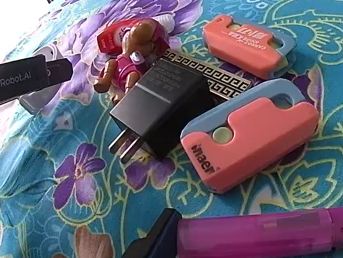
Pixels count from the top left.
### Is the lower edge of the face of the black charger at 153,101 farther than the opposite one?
no

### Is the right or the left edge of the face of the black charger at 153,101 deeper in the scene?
left

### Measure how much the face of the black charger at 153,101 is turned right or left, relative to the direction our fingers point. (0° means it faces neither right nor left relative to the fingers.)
left by 5°

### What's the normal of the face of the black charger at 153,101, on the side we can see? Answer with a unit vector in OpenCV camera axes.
x=-0.35, y=-0.53, z=-0.77

